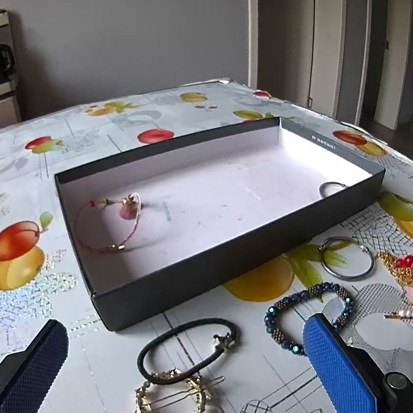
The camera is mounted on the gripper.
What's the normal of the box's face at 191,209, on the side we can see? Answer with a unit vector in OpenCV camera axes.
[0.00, -0.81, -0.59]
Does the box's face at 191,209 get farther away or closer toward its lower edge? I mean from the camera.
closer
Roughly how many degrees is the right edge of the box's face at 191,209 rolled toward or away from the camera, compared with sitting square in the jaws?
3° toward the camera
